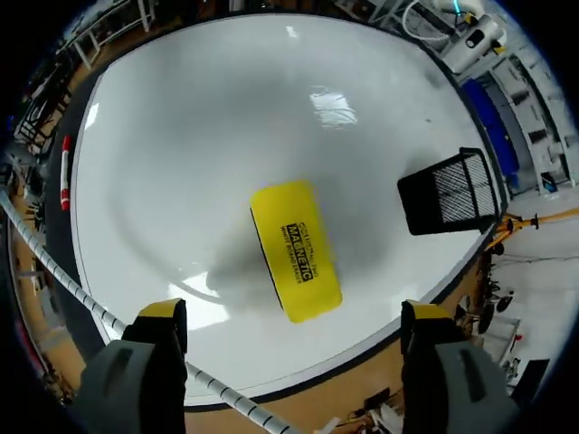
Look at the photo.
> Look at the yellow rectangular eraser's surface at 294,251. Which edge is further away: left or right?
the right edge
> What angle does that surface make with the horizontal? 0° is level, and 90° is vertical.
2°
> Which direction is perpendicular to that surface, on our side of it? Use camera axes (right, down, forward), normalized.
(0.18, -0.15, -0.97)
